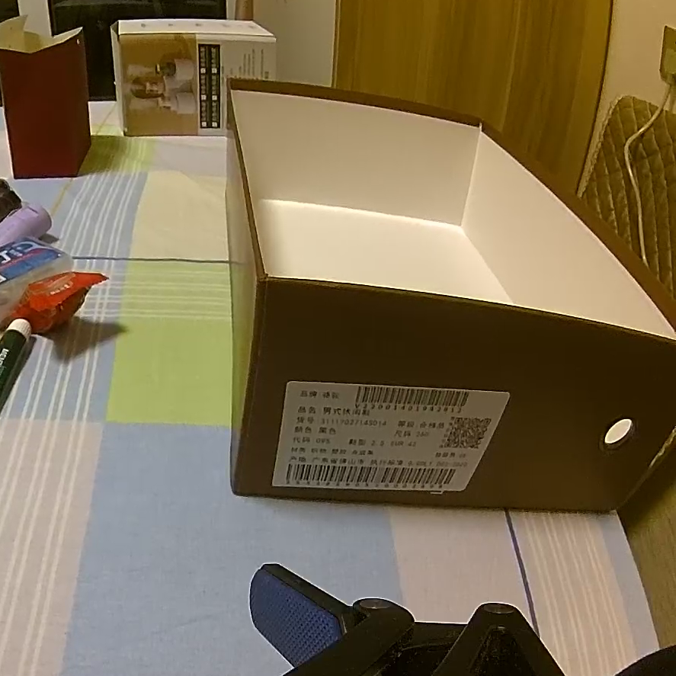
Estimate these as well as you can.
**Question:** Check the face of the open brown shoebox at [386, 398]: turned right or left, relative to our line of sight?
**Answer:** right

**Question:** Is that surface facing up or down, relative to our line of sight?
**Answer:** down

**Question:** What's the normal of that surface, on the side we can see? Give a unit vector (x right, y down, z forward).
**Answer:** x=0.16, y=0.59, z=-0.79

